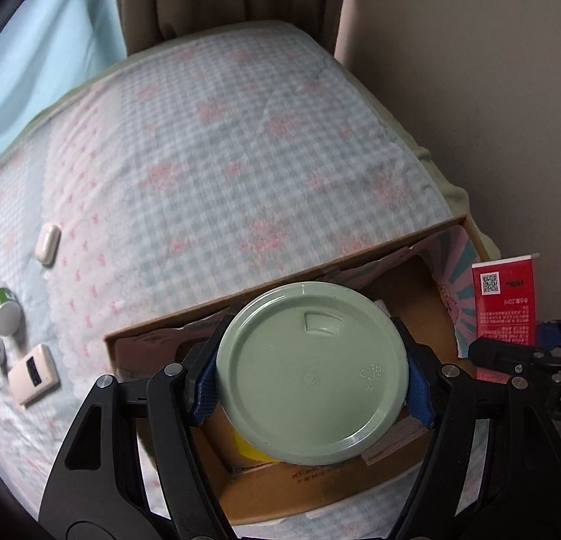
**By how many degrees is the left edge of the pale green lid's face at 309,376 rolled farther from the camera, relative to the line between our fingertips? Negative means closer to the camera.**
-1

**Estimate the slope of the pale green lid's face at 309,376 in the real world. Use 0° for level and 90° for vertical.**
9 deg.

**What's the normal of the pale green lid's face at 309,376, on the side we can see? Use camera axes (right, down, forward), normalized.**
x=-0.09, y=-0.32, z=-0.94

